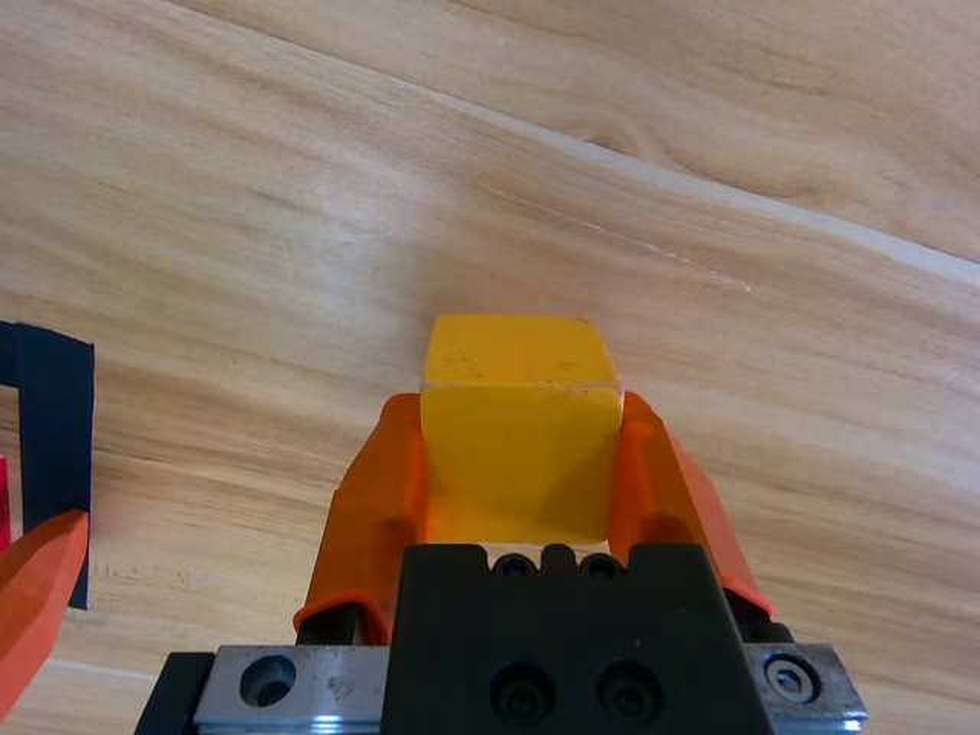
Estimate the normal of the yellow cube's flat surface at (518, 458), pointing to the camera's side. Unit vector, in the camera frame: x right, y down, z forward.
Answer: (0.01, 0.44, -0.90)
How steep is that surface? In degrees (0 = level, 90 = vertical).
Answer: 2 degrees.
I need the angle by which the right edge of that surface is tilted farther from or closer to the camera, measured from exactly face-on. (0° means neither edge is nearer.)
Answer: 4 degrees farther.
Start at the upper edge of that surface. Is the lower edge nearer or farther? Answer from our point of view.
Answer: Farther.
